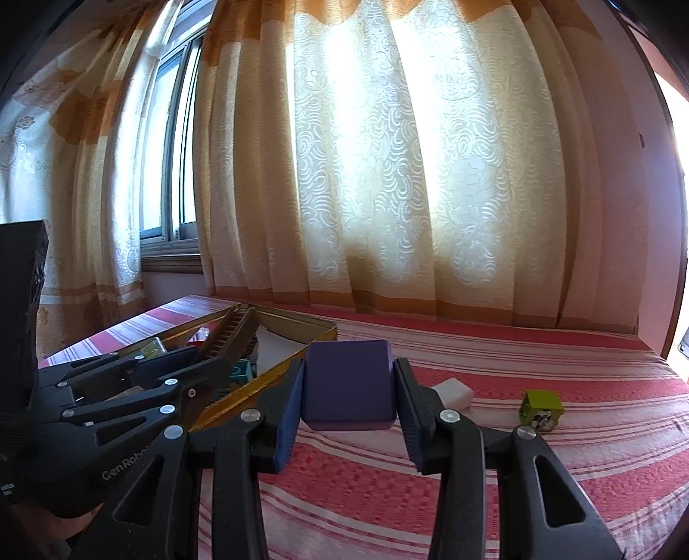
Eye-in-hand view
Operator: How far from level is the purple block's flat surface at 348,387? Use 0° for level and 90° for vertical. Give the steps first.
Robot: Normal (right, down, forward): (-0.09, -0.69, -0.72)
Up: (-0.01, -0.97, -0.23)
Result: 33 degrees
